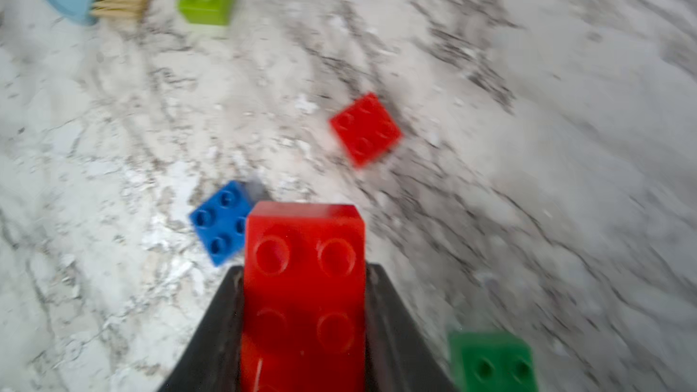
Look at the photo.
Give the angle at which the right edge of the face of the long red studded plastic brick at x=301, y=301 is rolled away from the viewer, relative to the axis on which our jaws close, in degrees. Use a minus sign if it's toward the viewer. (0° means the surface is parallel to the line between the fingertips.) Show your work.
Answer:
Normal (right, down, forward): x=0.16, y=0.13, z=-0.98
Line between the fingertips: x=0.99, y=-0.01, z=0.15
Result: 0
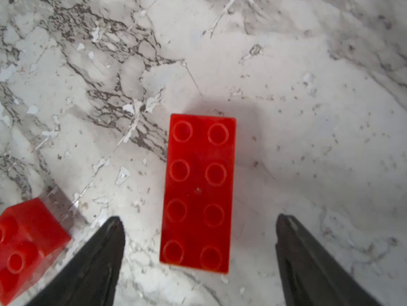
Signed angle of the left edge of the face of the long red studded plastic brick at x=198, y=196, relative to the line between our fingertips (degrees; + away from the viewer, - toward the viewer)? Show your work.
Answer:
Normal (right, down, forward): x=-0.11, y=0.09, z=-0.99
Line between the fingertips: x=1.00, y=0.00, z=0.03
Result: 8
